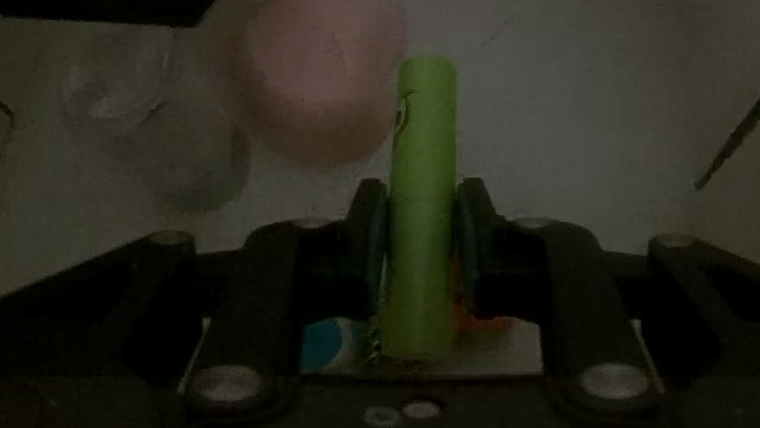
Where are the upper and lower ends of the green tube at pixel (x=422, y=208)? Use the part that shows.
(x=425, y=56) and (x=418, y=359)
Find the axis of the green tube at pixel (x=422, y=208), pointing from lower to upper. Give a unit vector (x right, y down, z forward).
[0.05, -0.93, 0.36]
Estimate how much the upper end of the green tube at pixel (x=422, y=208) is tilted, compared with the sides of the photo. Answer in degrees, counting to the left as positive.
-1
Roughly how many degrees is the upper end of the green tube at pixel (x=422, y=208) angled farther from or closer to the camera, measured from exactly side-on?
23° farther
